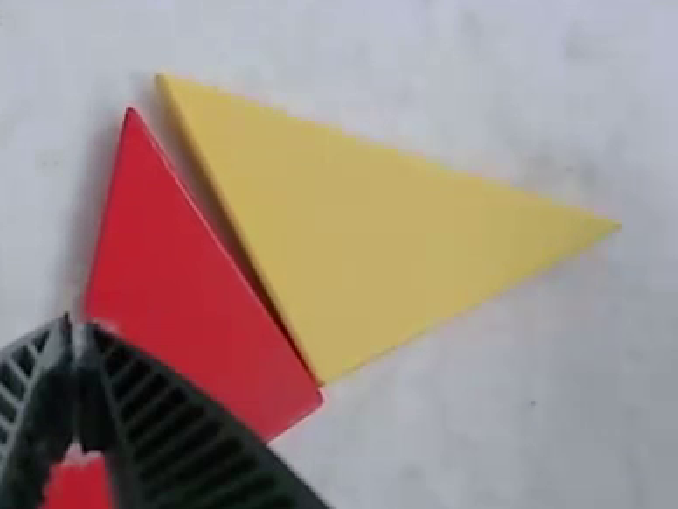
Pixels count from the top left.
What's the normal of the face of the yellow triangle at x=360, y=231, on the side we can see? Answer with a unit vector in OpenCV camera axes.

[0.29, -0.06, -0.96]

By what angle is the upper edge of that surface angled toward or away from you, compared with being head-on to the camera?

5° away

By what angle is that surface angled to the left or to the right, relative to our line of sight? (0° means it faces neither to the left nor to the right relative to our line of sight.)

18° right

